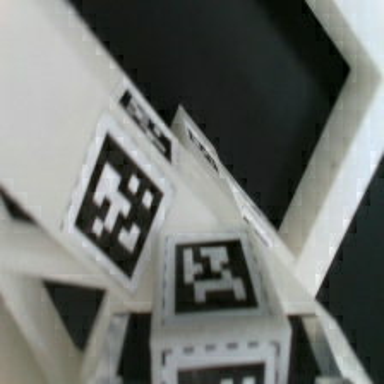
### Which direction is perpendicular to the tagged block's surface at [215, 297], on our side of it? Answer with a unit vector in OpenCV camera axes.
[-0.01, -0.92, -0.38]

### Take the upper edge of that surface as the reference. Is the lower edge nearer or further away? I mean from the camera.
Nearer.

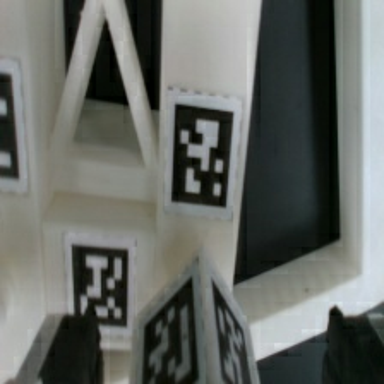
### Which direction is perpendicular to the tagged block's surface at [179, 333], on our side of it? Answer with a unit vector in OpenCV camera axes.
[-0.57, -0.63, -0.52]

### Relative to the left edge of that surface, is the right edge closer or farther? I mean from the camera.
Closer.

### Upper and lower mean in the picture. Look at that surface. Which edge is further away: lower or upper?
The upper edge.

